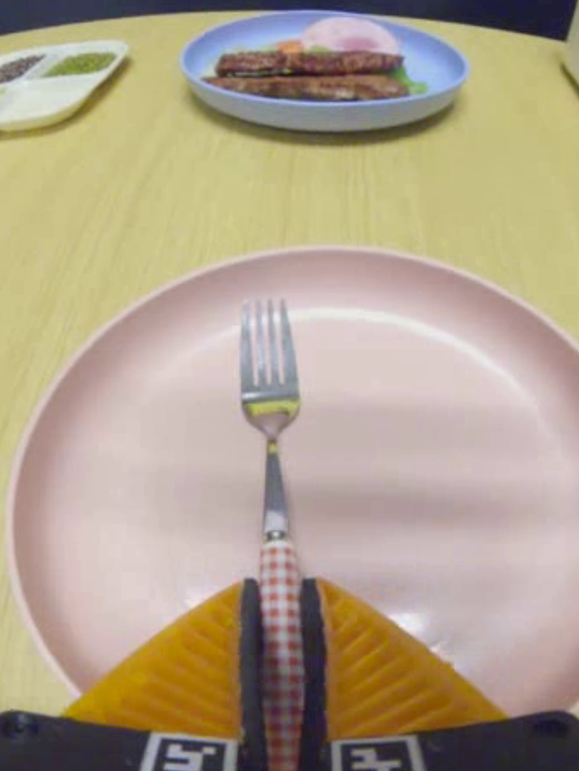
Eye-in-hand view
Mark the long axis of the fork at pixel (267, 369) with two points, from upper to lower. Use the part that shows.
(263, 299) and (273, 439)
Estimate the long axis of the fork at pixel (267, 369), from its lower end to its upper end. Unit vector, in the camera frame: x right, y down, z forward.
x=-0.07, y=-0.90, z=0.43
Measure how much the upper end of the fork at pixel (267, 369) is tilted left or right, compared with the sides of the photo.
Left by 4 deg
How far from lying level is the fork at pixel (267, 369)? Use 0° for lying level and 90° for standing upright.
4 deg
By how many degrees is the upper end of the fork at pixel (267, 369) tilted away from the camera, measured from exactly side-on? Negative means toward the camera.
28
